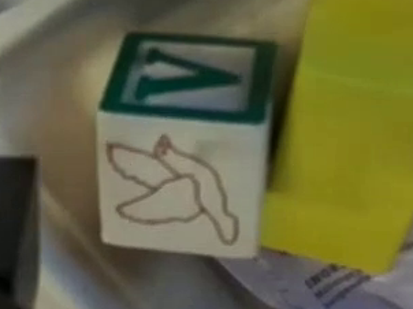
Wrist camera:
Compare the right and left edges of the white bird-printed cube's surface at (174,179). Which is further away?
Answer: left
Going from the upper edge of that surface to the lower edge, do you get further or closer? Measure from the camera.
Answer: further
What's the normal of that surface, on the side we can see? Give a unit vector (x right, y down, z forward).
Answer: (-0.23, 0.61, -0.76)
